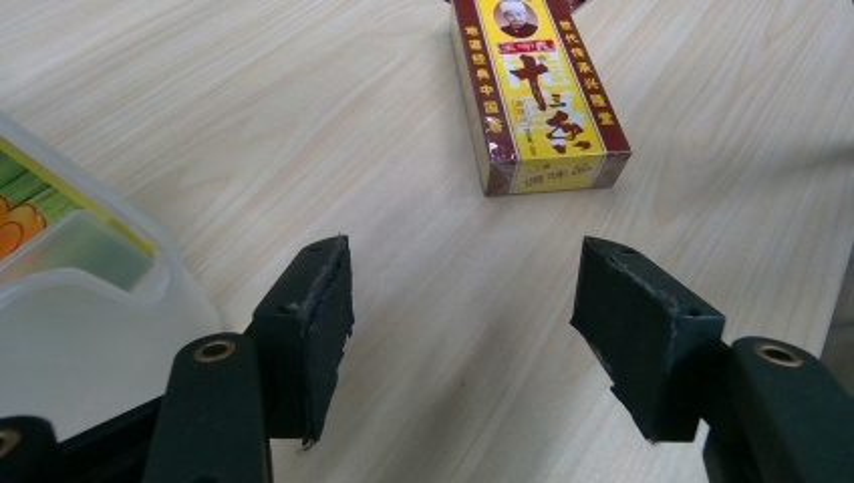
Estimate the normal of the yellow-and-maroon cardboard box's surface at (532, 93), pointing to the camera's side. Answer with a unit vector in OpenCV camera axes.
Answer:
(-0.01, -0.50, -0.87)
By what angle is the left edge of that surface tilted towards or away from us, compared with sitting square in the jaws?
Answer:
0 degrees
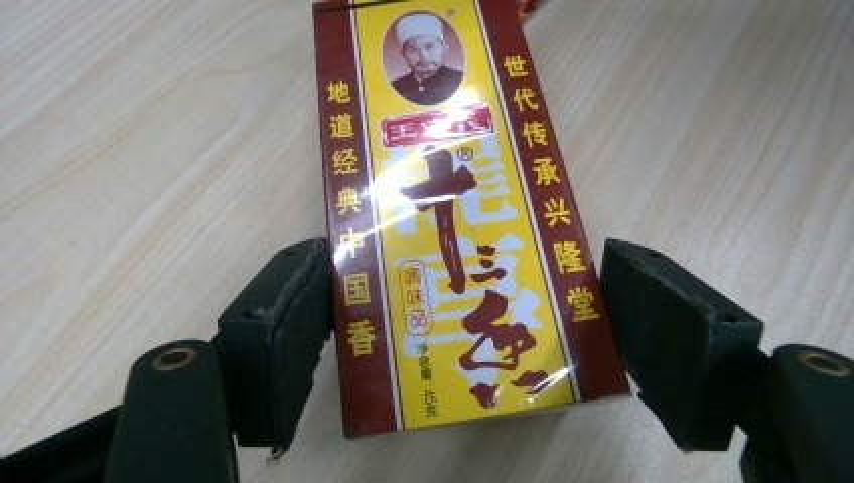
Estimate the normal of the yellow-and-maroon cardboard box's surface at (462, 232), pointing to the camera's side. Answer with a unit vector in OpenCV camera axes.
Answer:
(-0.04, -0.35, -0.94)
